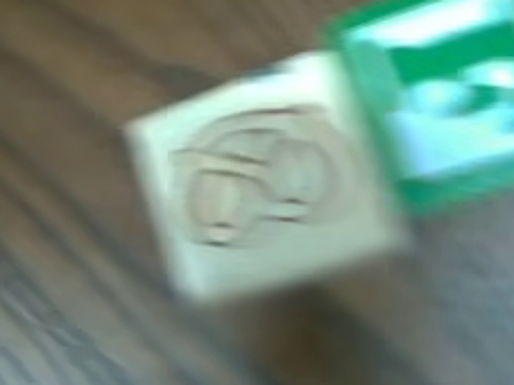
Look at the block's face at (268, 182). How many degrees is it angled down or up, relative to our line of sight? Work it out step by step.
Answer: Normal (right, down, forward): (-0.11, -0.10, -0.99)
Result: 6 degrees up.
